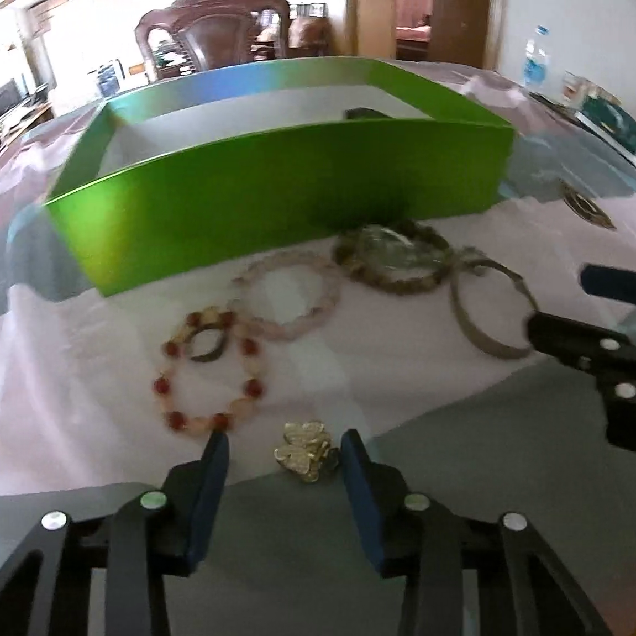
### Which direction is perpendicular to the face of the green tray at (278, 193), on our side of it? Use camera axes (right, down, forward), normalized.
[0.33, 0.77, -0.55]

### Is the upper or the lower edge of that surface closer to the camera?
The upper edge

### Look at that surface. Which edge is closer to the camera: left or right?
The left edge

